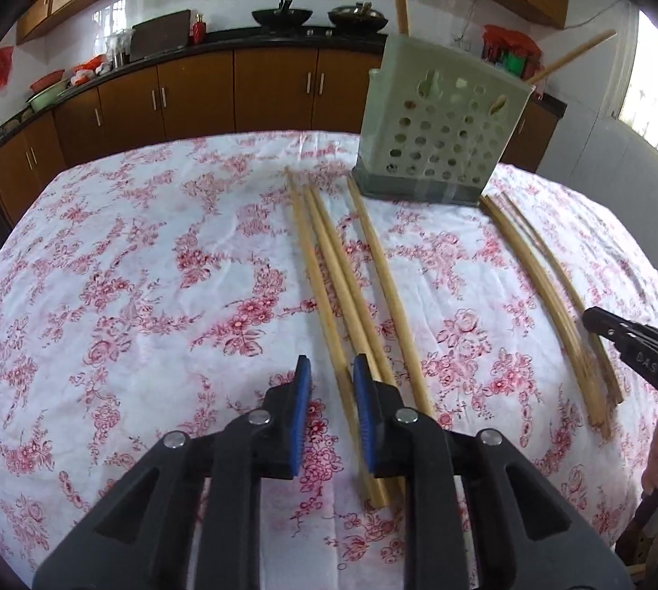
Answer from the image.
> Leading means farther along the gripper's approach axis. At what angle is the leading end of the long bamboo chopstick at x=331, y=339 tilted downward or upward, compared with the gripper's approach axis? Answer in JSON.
{"direction": "up", "degrees": 39}
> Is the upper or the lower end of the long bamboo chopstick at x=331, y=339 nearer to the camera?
Lower
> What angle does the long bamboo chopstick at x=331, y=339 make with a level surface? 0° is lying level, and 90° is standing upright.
0 degrees
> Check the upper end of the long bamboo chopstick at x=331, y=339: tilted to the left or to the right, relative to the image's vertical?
Left
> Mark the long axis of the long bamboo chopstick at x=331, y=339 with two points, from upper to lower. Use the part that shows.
x=289, y=168 and x=376, y=508
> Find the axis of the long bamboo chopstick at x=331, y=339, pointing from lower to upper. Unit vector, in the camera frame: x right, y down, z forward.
x=-0.22, y=-0.79, z=0.57
